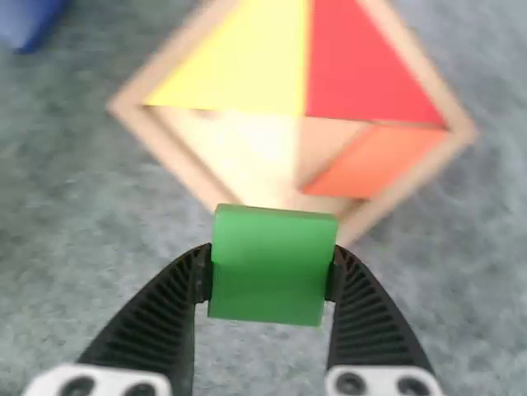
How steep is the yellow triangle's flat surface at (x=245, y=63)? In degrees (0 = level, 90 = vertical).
2°

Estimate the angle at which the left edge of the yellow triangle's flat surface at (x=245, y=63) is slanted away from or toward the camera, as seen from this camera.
0°

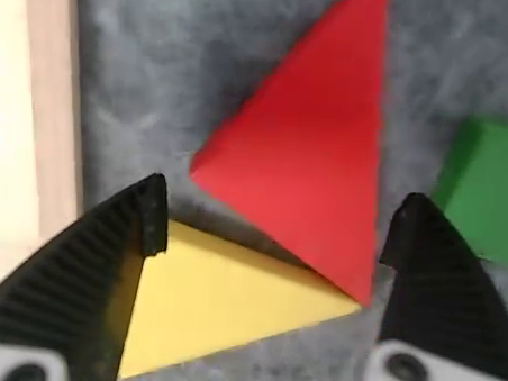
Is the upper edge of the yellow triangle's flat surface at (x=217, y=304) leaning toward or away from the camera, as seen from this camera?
toward the camera

